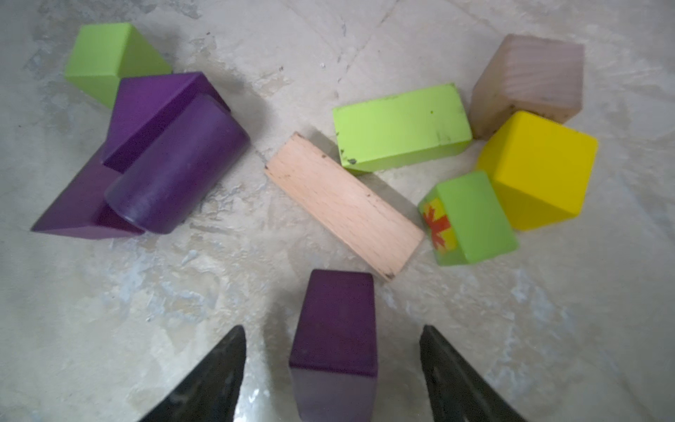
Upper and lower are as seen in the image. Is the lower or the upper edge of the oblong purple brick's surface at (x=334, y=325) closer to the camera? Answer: lower
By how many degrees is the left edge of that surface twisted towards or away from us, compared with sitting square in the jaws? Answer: away by 2°
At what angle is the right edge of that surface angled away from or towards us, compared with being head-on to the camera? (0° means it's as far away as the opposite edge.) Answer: towards by 2°
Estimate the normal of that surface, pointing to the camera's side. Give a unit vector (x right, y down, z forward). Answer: [-0.02, -0.85, -0.52]
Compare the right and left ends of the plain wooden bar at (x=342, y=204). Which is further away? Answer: left
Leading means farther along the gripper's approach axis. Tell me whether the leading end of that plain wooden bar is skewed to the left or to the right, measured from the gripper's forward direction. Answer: left
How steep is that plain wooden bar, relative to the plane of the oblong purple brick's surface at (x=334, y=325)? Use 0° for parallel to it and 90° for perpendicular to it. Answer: 26°
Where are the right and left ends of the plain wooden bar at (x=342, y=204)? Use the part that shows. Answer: (x=408, y=260) and (x=277, y=148)
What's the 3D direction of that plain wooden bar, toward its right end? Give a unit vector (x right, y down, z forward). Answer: [0.76, 0.61, -0.21]
